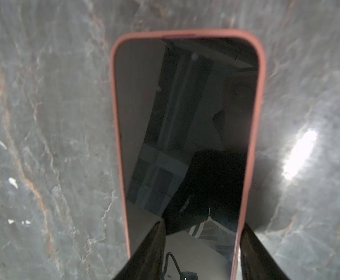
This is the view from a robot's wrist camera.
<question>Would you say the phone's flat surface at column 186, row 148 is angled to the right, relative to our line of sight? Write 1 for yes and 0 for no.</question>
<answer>0</answer>
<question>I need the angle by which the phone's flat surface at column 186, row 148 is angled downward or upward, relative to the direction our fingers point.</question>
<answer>12° up</answer>
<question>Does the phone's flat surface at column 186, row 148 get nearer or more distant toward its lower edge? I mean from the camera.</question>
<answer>more distant</answer>
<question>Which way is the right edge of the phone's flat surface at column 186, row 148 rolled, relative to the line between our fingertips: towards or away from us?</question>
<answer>towards</answer>
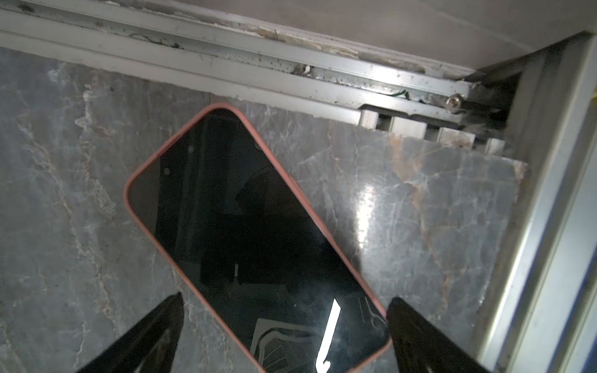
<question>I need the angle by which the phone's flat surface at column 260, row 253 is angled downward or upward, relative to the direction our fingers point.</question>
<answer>18° up</answer>
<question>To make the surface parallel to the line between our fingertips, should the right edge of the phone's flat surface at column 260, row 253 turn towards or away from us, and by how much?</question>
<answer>turn it 1° away from us</answer>
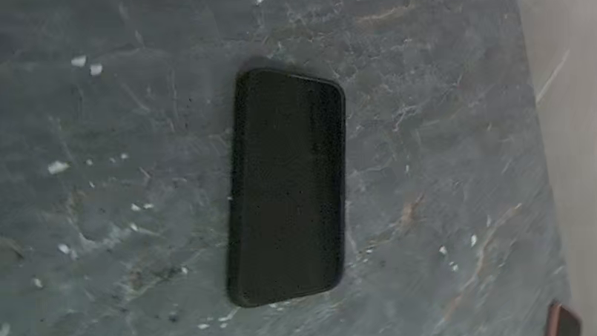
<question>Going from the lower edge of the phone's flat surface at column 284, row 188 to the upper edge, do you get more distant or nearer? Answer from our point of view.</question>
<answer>more distant</answer>
